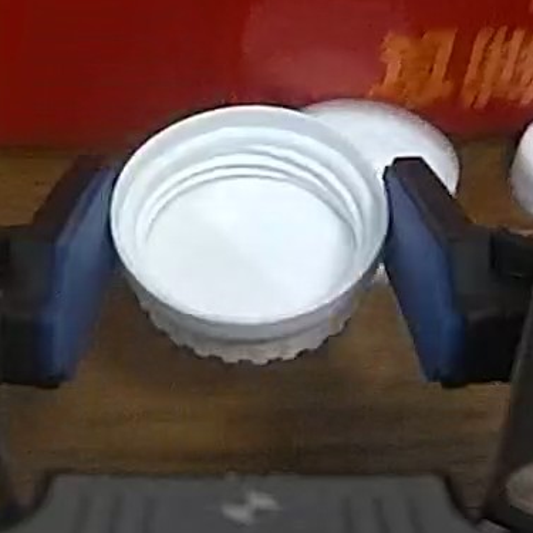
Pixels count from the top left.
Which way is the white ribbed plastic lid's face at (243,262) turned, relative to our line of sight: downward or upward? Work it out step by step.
Normal (right, down, forward): [0.02, -0.52, -0.85]
Result: Upward.
